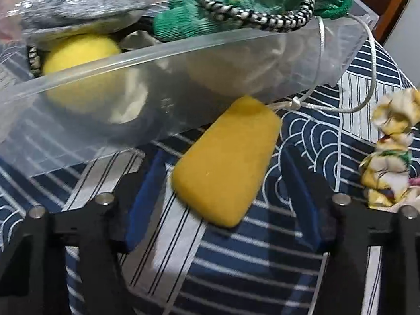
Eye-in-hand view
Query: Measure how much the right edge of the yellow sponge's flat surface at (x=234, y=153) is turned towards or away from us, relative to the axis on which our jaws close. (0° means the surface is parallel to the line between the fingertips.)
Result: Away by 11°
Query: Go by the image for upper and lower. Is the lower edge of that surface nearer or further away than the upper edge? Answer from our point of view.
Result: Nearer
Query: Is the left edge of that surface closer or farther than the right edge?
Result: Closer
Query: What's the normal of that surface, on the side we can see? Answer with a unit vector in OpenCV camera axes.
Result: x=0.15, y=-0.33, z=-0.93
